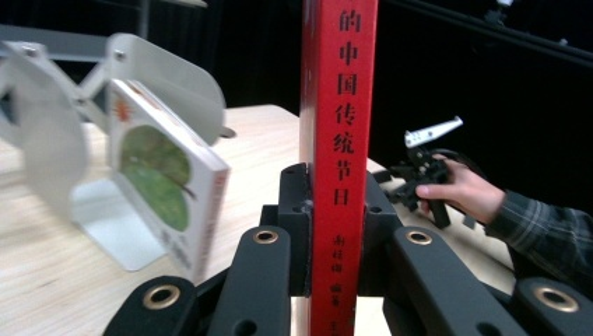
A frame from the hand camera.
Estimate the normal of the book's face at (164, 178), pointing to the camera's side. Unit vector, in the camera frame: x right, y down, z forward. (-0.63, 0.21, -0.75)
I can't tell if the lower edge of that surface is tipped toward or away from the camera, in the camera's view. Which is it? away from the camera
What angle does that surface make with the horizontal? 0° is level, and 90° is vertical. 89°
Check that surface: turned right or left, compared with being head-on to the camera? left
